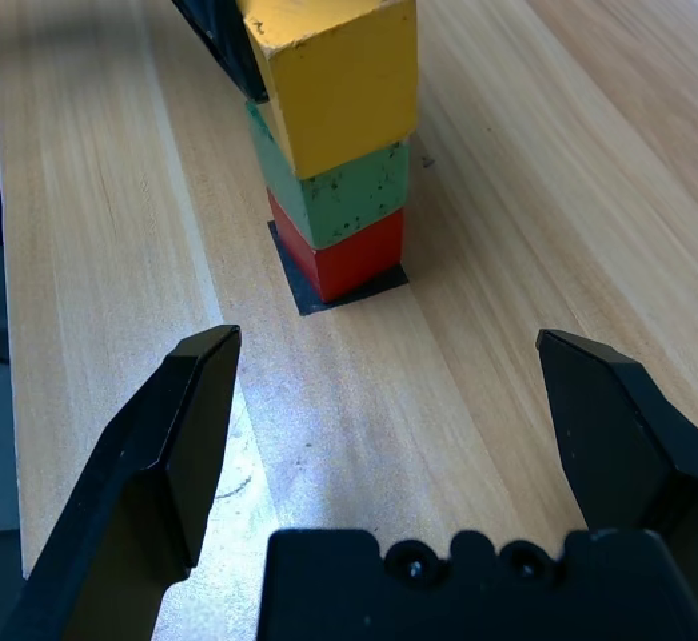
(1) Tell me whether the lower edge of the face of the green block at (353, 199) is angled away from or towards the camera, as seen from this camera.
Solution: away
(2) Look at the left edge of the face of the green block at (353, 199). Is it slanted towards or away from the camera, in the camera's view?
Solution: towards
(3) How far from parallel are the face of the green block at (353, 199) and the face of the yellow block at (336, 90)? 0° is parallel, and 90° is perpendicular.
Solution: 6 degrees
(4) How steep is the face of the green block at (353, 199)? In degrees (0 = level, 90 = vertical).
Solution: 88 degrees
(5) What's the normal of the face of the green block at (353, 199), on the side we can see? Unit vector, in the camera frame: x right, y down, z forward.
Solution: (0.50, 0.72, -0.48)
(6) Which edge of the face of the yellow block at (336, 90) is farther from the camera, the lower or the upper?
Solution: lower
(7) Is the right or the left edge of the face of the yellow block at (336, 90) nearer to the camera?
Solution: left
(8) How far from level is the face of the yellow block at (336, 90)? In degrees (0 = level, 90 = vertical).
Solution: 85 degrees
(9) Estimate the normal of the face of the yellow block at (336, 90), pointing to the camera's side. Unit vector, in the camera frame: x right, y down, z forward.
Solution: (0.42, 0.73, -0.54)
